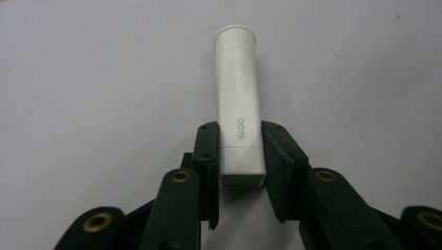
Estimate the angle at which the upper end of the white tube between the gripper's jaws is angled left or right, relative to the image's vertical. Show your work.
Ends: upper <233, 25>; lower <244, 187>
Result: 4° left
